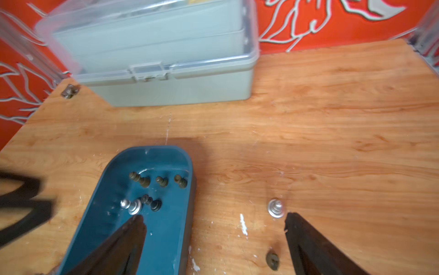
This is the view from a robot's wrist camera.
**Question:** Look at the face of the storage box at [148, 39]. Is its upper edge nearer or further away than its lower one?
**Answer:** Nearer.

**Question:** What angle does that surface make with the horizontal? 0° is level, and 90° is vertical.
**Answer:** 84°.

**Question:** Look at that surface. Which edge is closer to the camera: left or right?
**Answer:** Right.

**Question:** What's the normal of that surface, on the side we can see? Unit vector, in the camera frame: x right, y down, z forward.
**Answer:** [-0.11, 0.79, -0.60]

